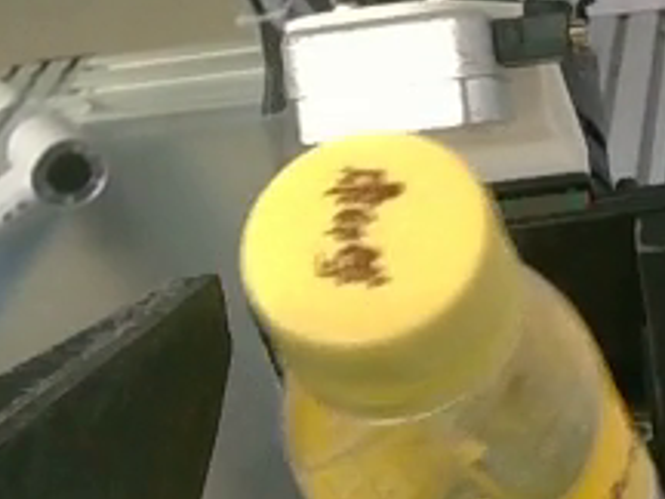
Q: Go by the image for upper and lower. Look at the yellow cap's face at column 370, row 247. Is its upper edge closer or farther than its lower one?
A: farther
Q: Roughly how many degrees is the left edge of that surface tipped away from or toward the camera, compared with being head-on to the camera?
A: 13 deg away
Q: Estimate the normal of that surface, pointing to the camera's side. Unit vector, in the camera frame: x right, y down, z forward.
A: x=-0.23, y=-0.45, z=-0.86
